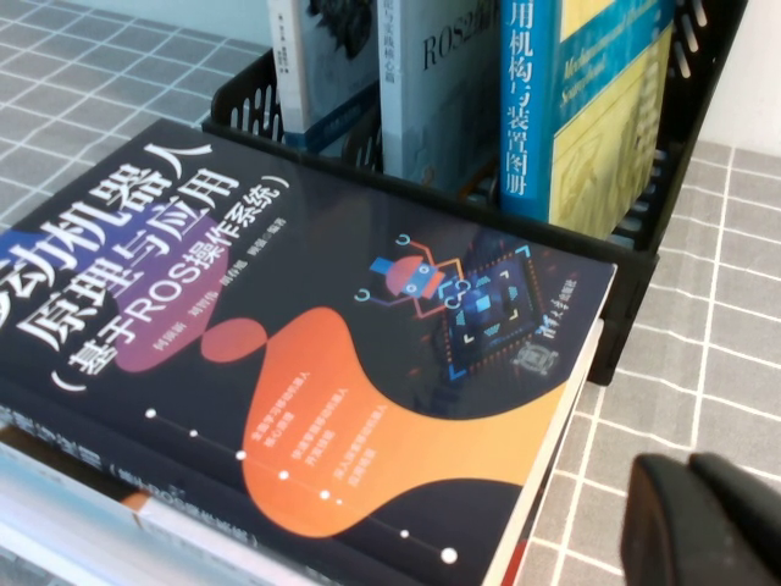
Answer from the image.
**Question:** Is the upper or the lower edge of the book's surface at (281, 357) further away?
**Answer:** The upper edge.

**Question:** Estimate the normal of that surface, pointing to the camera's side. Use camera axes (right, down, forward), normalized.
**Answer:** x=-0.01, y=-0.69, z=-0.72

